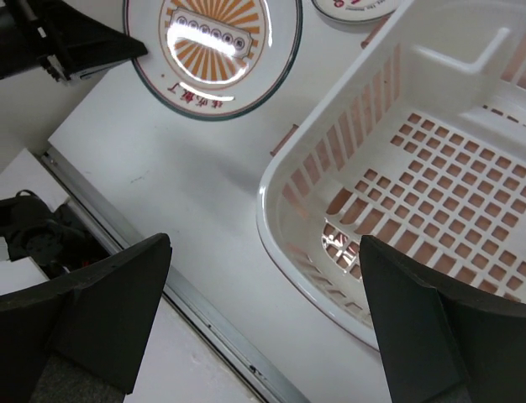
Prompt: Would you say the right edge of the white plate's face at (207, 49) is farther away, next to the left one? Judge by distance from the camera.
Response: No

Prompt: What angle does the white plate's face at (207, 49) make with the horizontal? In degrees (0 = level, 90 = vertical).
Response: 30°

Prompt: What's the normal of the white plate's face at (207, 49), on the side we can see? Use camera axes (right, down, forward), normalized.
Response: x=-0.32, y=0.23, z=-0.92

